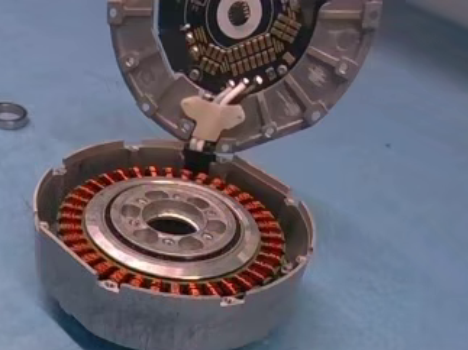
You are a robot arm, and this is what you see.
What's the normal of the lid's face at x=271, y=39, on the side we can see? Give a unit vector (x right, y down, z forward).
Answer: x=-0.03, y=0.07, z=-1.00
